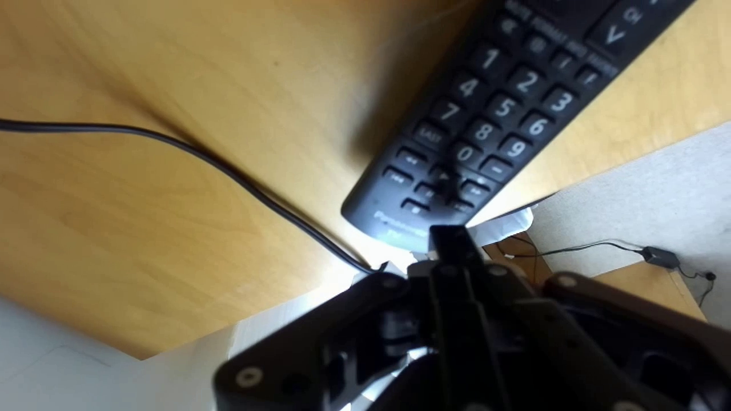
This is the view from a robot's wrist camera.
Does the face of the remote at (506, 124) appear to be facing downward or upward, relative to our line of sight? down
